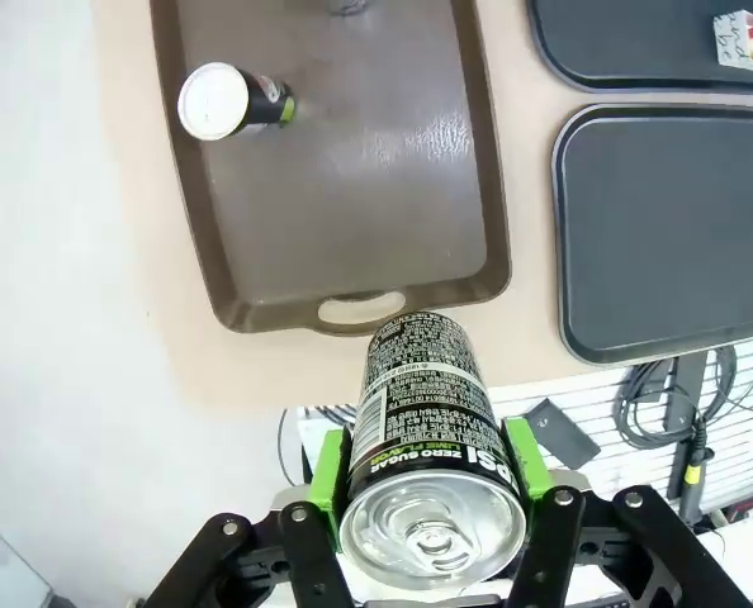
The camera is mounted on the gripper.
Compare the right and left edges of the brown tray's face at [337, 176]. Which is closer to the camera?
right
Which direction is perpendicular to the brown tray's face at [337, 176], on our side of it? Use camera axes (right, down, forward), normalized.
[-0.07, 0.38, -0.92]
